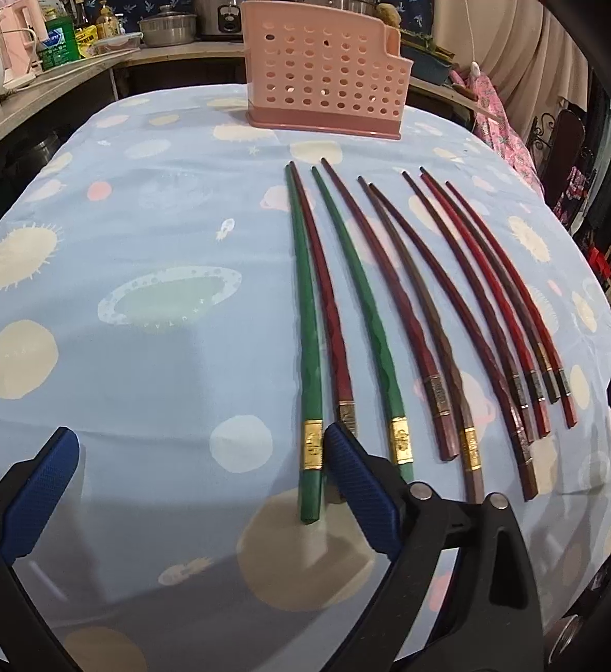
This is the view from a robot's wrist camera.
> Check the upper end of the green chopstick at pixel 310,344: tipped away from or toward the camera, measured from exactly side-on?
Away from the camera.
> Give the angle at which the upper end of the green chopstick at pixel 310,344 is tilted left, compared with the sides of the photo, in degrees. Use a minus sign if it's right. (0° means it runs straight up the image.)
3
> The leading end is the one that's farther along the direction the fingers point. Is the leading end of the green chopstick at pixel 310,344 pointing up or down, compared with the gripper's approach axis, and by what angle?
Up by 43 degrees.
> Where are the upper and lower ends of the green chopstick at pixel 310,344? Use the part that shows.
287,165 and 307,523
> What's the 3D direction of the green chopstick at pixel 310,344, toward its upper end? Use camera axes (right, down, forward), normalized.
[-0.05, -0.85, 0.53]
